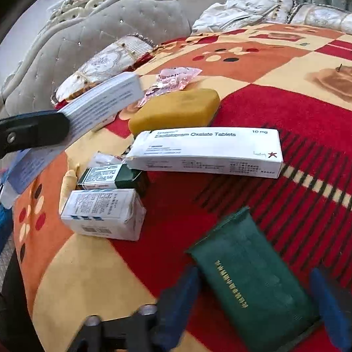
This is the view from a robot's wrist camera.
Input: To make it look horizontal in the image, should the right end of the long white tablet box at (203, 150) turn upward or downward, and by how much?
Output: turn it upward by 1°
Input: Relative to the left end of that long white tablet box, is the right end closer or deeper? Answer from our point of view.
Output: closer
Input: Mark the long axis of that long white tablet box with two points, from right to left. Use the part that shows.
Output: (283, 155) and (125, 152)
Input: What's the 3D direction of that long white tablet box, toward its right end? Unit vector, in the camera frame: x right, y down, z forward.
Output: [0.96, 0.03, -0.28]
